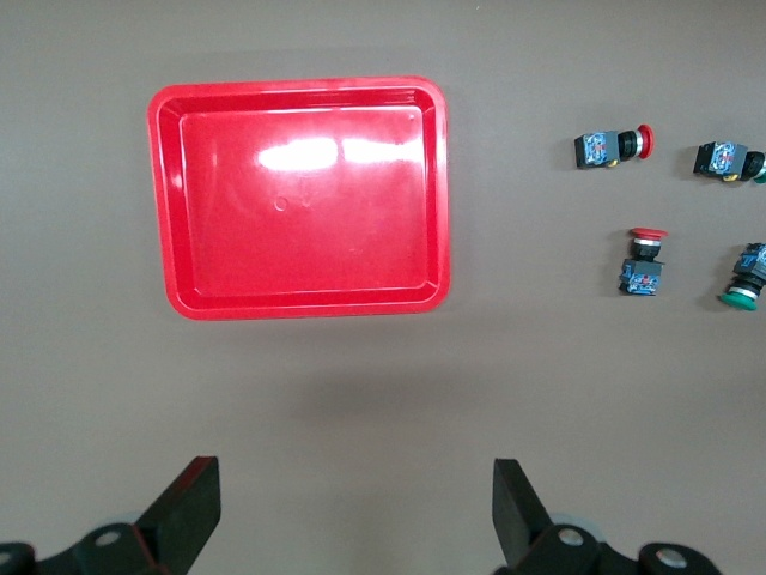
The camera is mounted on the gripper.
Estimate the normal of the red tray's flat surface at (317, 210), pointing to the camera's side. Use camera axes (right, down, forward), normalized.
(0.01, 0.15, -0.99)

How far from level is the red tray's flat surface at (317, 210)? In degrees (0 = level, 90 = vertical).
0 degrees

